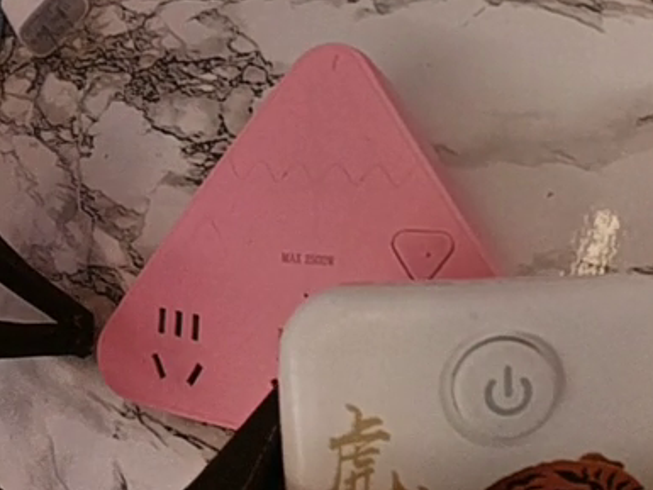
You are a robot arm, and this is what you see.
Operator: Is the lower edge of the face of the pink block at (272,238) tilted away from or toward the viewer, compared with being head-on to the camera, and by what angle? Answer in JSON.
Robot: {"direction": "toward", "degrees": 7}
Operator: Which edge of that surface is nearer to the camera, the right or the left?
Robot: The right edge.
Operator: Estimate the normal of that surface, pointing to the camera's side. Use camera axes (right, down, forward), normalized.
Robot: x=-0.38, y=-0.09, z=-0.92
